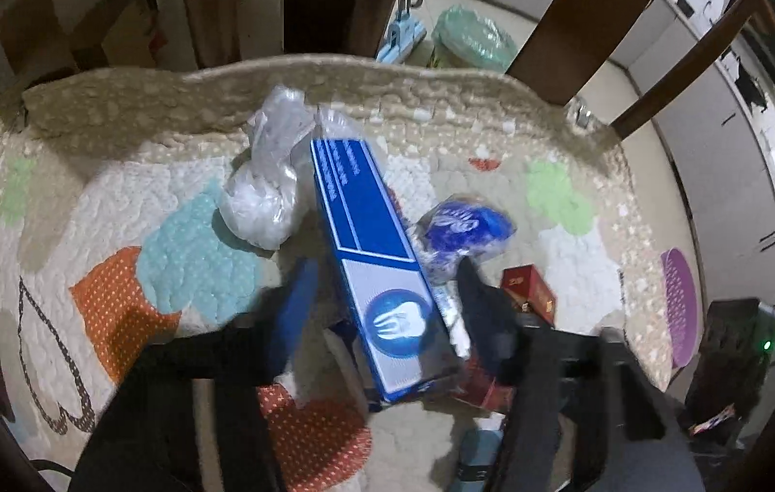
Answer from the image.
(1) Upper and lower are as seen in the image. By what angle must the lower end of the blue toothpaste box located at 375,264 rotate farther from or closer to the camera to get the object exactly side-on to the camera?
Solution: turn it farther from the camera by 28°
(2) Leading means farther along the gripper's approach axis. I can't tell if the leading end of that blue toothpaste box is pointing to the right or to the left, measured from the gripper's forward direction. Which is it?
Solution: to the left
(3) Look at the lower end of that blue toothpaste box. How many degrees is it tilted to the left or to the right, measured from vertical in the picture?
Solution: to the right by 19°
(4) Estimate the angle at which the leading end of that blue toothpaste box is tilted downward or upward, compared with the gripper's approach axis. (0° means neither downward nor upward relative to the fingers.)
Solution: upward by 36°
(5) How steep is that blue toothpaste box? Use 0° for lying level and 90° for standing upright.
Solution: 14°
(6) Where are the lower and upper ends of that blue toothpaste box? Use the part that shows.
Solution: 423,392 and 333,133
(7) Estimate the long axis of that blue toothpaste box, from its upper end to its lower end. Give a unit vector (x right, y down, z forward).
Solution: x=0.32, y=0.85, z=-0.42
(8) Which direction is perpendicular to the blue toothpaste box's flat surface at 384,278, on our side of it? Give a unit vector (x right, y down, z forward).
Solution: x=0.23, y=-0.50, z=-0.83
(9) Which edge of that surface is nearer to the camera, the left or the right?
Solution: the left edge
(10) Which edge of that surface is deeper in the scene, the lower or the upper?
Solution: the upper edge
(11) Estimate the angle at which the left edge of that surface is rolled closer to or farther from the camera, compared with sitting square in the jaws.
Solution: closer to the camera by 12°
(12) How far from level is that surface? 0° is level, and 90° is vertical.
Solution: 14°
